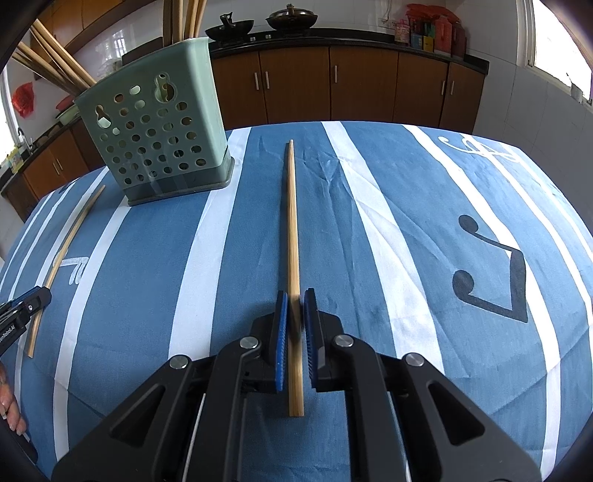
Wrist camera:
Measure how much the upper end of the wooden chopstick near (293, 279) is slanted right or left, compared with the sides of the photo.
Left by 1 degree.
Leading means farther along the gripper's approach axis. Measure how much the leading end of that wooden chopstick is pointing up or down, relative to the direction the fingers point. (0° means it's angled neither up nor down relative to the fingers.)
Up by 34 degrees.
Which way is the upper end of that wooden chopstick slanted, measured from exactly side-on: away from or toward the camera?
Away.
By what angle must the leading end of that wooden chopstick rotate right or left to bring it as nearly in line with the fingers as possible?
Turn it right by 2 degrees.
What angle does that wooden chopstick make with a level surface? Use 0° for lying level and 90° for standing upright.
1 degree.
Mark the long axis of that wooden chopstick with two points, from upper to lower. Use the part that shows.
(291, 139) and (296, 416)
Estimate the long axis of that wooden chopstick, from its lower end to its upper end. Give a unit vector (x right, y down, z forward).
(-0.02, -0.76, 0.65)
